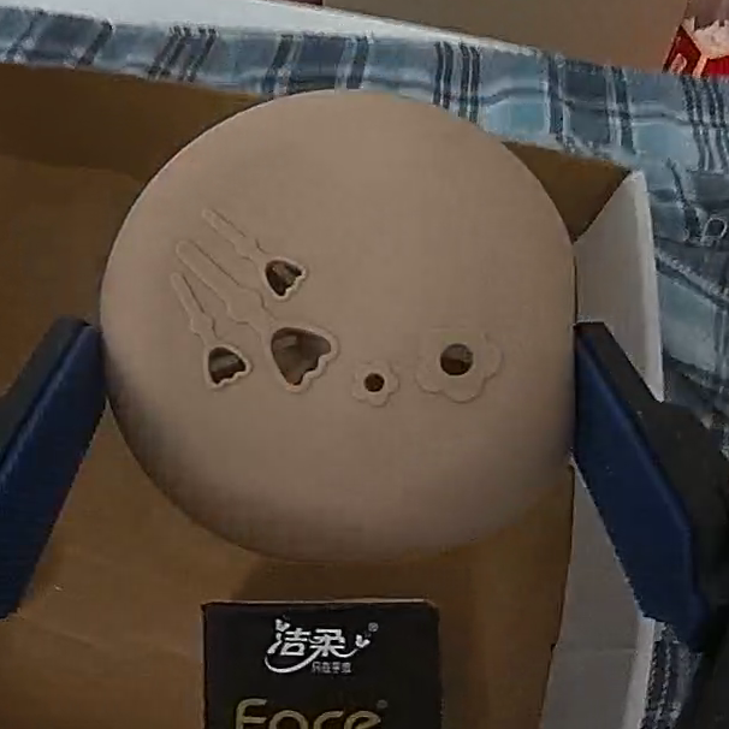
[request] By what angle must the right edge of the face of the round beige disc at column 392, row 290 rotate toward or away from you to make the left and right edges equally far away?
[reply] turn it away from me by 1 degree
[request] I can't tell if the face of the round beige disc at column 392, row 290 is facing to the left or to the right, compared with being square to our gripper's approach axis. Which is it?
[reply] to the left
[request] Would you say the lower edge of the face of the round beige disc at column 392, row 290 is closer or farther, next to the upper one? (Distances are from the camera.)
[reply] closer
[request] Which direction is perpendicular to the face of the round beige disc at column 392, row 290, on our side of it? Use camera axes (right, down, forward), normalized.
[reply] x=-0.05, y=-0.22, z=-0.98
